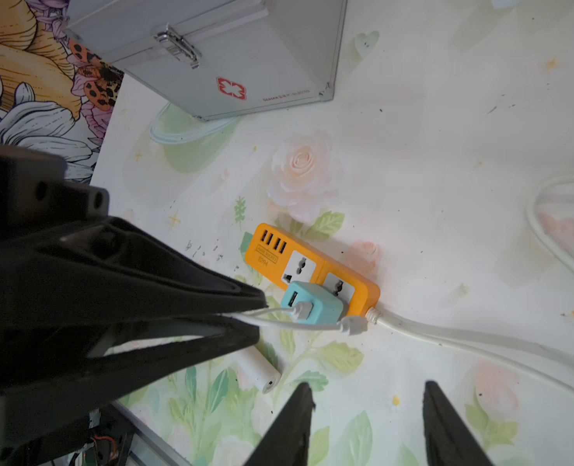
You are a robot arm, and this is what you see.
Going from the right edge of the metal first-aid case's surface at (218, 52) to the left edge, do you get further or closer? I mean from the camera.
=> Further
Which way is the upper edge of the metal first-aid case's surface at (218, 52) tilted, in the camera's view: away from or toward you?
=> Toward
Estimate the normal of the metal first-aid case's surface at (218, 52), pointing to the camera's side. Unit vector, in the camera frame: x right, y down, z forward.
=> [-0.15, 0.98, -0.14]
